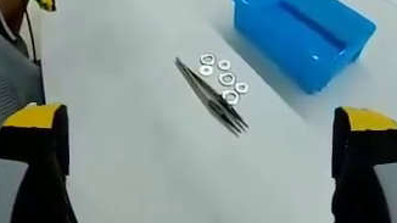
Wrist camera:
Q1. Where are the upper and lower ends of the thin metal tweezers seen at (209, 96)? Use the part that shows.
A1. (175, 59) and (244, 132)

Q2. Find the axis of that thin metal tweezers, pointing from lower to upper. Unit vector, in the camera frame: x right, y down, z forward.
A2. (-0.57, -0.69, 0.44)

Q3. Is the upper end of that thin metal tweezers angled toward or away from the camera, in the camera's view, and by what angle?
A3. 28° away

